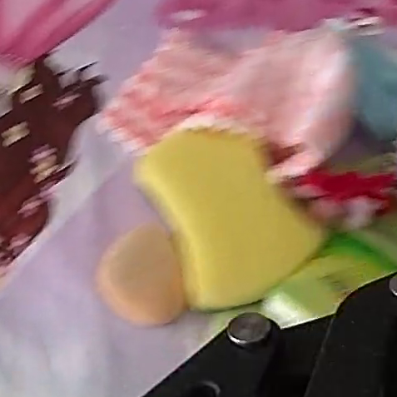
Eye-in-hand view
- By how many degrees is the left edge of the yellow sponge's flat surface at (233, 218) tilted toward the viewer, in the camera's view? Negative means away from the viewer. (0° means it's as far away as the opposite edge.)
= -1
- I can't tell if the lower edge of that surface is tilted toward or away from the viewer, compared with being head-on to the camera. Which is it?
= Toward.
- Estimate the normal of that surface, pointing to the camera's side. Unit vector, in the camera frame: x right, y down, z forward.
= [-0.07, -0.40, -0.91]
